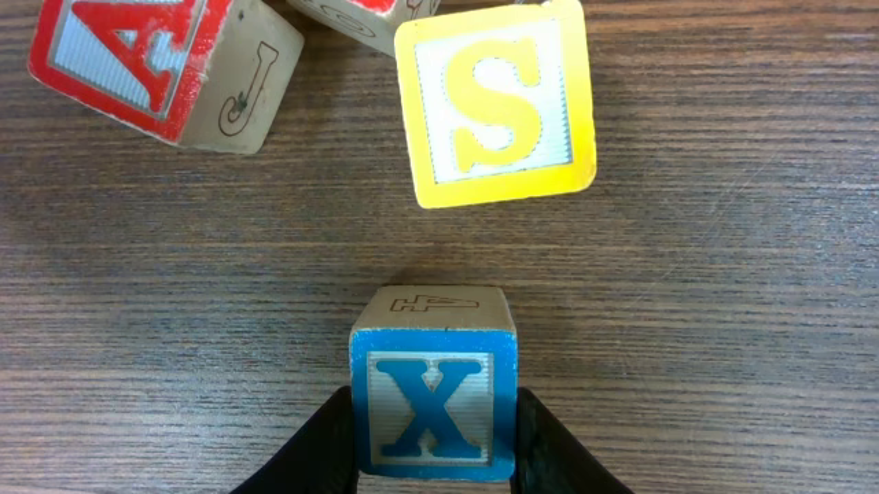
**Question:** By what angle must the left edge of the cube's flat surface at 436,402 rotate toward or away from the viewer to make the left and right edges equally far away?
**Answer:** turn it 4° toward the viewer

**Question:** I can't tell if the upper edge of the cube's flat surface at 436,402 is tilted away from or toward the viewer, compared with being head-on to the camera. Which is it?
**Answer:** toward the viewer

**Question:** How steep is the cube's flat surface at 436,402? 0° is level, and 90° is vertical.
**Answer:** 1°

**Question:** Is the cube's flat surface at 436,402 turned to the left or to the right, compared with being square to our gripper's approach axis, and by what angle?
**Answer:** 4° to the left

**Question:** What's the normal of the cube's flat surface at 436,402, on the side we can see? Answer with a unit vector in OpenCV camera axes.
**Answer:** x=-0.06, y=0.14, z=-0.99

